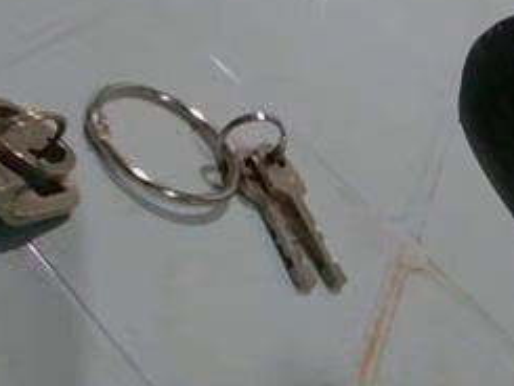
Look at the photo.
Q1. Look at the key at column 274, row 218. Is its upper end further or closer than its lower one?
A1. Further.

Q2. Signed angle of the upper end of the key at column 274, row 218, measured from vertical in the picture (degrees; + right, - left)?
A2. -26

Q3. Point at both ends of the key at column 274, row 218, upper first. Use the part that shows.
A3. column 241, row 150 and column 310, row 290

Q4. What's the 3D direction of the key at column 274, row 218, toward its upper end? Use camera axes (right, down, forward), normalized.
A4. x=-0.38, y=-0.78, z=0.49

